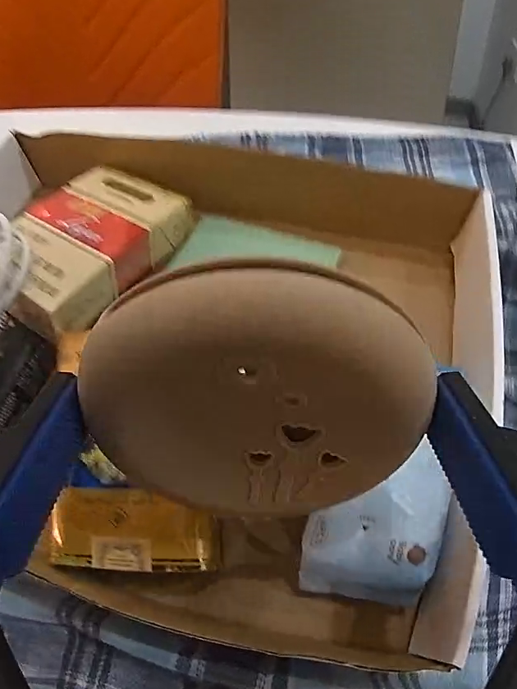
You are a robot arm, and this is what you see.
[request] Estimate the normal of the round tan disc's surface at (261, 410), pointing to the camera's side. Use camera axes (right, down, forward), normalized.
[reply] (-0.05, 0.63, -0.78)
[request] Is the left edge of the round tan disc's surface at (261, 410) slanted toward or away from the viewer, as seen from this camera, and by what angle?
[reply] away by 3 degrees
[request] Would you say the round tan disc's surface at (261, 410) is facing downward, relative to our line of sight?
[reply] yep
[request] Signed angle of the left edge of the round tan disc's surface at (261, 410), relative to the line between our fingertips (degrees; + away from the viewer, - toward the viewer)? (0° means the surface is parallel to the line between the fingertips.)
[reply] 3
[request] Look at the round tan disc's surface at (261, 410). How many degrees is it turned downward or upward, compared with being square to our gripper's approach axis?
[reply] down by 12 degrees
